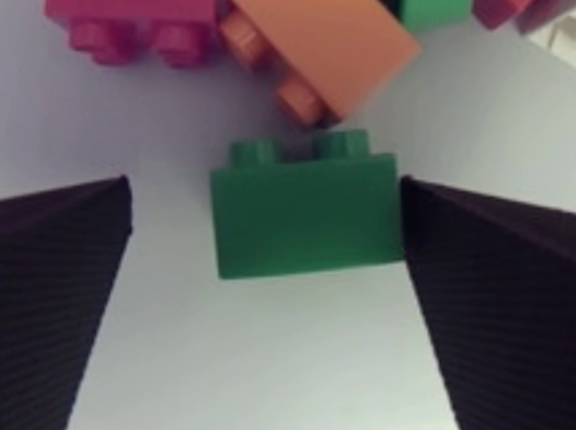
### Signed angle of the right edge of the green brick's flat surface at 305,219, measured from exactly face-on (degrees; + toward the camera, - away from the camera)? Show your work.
Normal (right, down, forward): (0.04, 0.13, -0.99)
Result: -4

